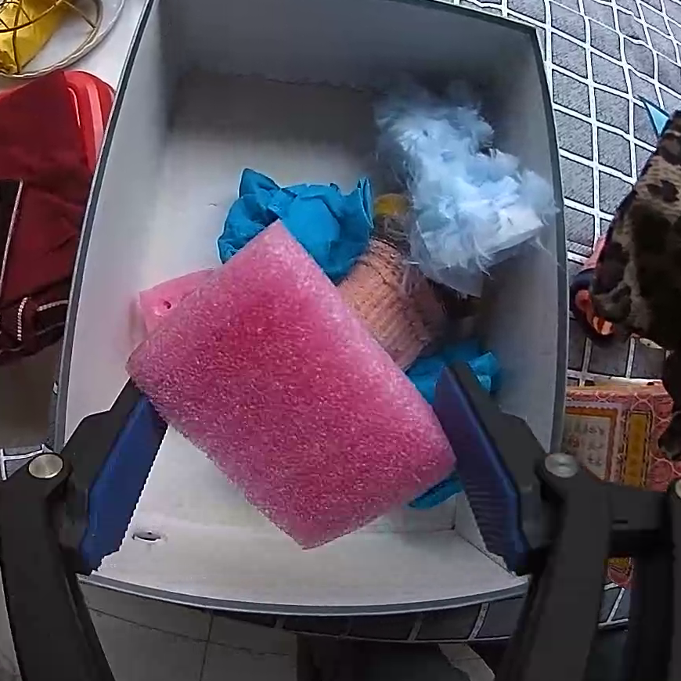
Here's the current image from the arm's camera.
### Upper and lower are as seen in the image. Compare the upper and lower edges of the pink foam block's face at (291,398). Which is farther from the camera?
The lower edge

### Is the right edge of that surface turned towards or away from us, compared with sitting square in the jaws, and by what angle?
Towards us by 5 degrees

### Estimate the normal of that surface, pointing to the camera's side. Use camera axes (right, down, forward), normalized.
x=0.01, y=0.33, z=-0.95

